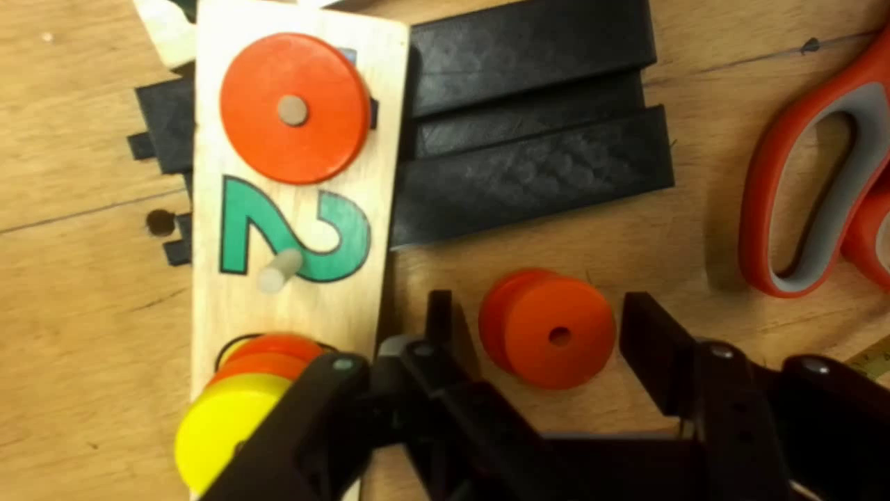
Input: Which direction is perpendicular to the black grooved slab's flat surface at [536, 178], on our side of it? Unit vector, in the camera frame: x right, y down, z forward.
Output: (0.03, 0.16, -0.99)
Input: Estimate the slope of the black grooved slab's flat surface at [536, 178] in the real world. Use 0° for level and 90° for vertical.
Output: 1°
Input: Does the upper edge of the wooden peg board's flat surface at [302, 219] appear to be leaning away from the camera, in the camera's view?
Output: no
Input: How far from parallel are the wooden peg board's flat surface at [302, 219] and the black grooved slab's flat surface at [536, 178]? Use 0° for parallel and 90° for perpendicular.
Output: 6°
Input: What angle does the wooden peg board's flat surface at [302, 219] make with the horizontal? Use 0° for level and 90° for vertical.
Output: 5°
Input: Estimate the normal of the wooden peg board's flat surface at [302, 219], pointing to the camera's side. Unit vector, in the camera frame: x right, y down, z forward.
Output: (0.10, 0.22, -0.97)
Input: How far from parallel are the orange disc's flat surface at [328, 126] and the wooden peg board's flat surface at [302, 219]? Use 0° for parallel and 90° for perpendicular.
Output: 1°
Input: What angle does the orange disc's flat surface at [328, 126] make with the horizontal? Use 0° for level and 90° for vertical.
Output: 5°
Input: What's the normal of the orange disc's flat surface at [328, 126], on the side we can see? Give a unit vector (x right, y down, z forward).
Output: (0.10, 0.21, -0.97)
